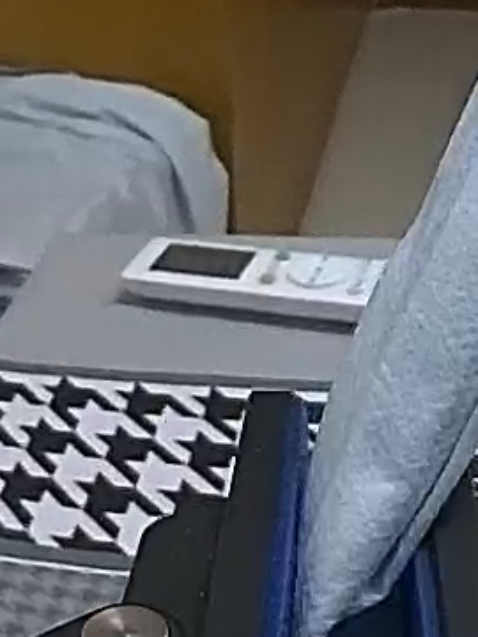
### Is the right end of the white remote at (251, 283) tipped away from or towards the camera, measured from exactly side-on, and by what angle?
19° towards the camera

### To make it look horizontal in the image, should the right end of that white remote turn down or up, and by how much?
turn it 7° up

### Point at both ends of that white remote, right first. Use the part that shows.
(381, 299) and (121, 266)

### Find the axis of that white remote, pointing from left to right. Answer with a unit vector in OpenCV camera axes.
(0.94, 0.12, -0.33)

